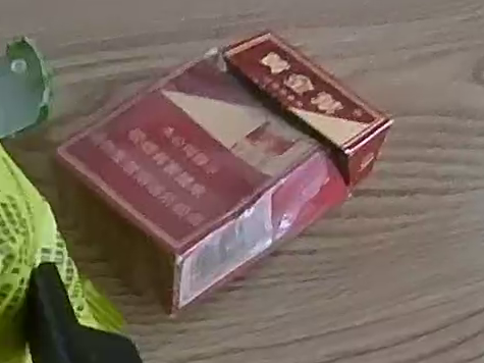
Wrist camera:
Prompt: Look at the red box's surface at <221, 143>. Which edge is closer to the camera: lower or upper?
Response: lower

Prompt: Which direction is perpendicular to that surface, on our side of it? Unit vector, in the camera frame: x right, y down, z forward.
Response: x=0.13, y=-0.66, z=-0.74

